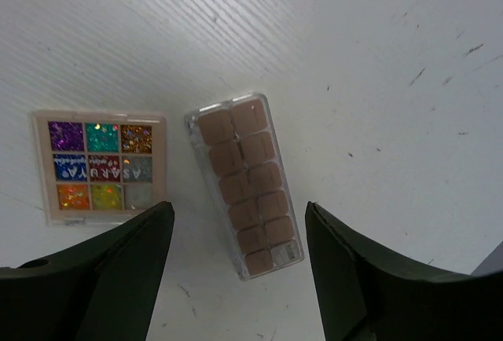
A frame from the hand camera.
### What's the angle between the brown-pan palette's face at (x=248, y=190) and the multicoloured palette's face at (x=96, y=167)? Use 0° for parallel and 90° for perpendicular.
2°.

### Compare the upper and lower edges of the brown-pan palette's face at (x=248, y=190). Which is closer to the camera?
The upper edge.

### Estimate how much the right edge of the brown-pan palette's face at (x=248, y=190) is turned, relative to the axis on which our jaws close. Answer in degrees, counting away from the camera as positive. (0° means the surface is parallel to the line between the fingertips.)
9

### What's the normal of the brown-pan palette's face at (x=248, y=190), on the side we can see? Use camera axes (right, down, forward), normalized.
[0.16, 0.35, -0.92]

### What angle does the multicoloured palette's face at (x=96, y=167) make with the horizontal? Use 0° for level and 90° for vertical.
1°.

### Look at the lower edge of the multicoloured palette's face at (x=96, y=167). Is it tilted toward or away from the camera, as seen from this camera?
Away from the camera.

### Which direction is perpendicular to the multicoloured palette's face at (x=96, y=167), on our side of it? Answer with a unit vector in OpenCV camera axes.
[0.19, 0.36, -0.91]

